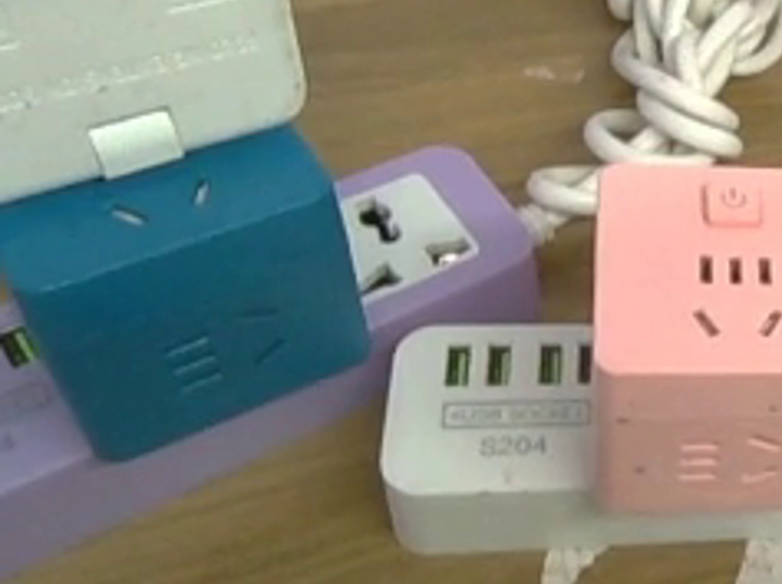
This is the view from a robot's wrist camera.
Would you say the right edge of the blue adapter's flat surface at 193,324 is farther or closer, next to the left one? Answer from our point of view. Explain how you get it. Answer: Normal (right, down, forward): [0.44, 0.65, -0.62]
Result: farther
